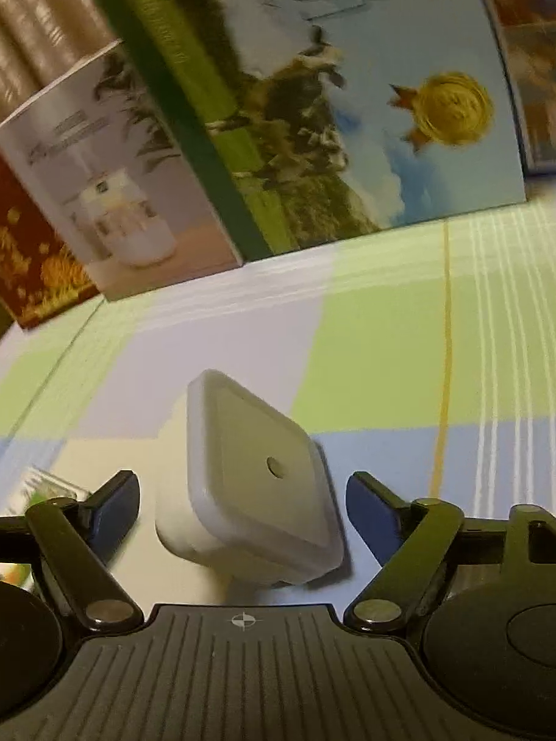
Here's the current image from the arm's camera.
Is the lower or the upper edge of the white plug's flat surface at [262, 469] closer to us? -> lower
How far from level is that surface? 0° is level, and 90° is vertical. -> 66 degrees
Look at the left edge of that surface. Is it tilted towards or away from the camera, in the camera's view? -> towards
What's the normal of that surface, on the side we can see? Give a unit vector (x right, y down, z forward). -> [0.69, -0.60, -0.40]
